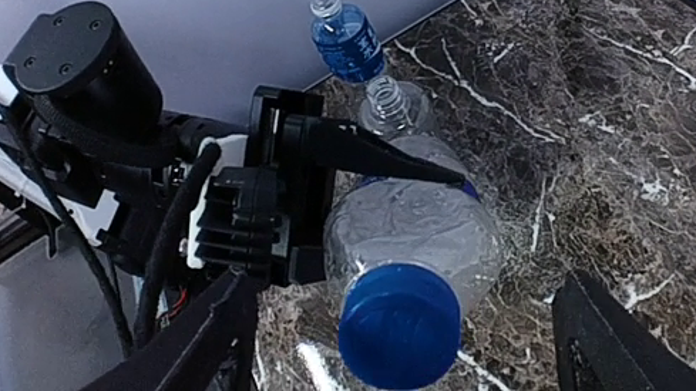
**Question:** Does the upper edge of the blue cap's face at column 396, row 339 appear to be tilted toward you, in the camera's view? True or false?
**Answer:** true

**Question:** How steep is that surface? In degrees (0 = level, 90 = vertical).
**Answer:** 37°

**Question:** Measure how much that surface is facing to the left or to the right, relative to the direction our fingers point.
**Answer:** left by 3°

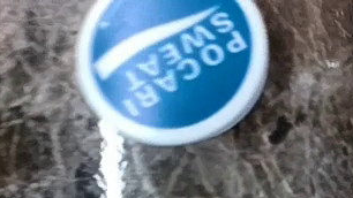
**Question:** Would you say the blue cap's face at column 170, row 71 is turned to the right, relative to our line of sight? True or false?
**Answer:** false

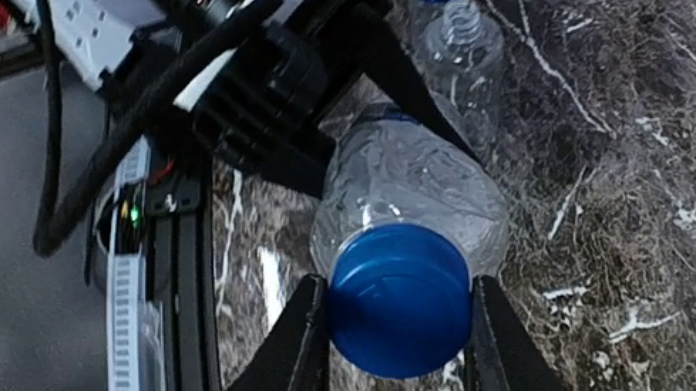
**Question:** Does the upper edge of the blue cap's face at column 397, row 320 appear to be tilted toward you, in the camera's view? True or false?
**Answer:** true

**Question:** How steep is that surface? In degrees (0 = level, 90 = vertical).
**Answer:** 38°

